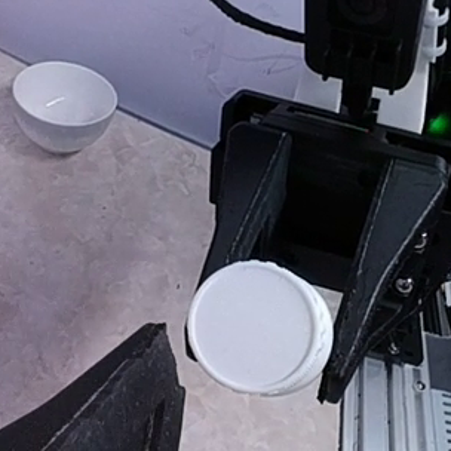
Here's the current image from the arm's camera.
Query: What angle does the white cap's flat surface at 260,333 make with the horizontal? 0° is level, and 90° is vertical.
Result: 41 degrees
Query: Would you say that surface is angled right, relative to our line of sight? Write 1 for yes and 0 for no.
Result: 0
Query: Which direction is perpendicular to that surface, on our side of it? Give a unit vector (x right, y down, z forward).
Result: x=-0.20, y=-0.24, z=-0.95
